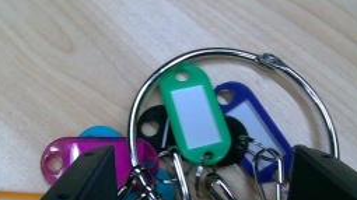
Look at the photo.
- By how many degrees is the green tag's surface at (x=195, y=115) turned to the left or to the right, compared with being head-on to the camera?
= Right by 6 deg
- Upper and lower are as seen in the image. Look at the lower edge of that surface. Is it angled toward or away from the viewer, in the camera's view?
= Toward
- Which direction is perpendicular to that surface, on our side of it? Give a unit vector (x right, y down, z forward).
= [0.05, -0.52, -0.85]
